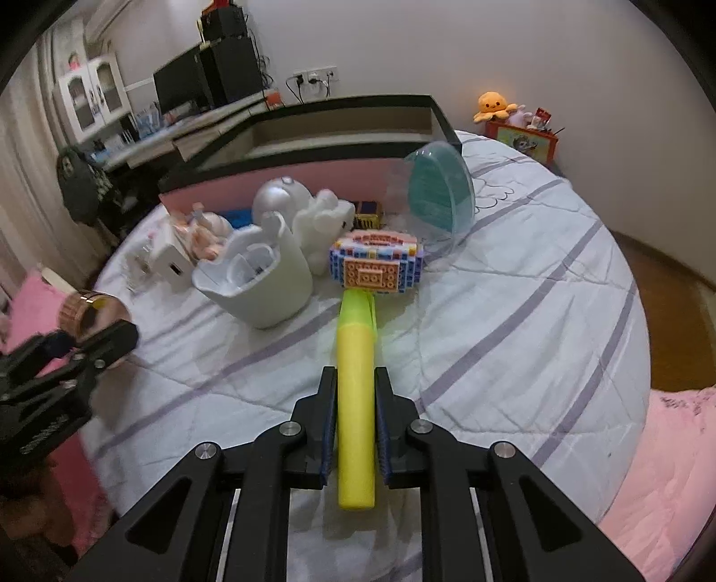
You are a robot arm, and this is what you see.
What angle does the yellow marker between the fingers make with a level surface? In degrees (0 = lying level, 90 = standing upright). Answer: 0 deg
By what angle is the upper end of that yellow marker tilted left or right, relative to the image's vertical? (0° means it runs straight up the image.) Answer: 0 deg
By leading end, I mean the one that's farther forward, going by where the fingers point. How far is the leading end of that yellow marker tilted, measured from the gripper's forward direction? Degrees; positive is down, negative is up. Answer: -37
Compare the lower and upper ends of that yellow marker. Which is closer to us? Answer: lower
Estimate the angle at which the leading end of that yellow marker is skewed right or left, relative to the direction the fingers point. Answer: right by 1 deg
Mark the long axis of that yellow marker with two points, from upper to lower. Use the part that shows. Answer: (356, 289) and (354, 510)
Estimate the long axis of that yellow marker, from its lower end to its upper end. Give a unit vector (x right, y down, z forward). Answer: (0.00, -0.75, 0.67)
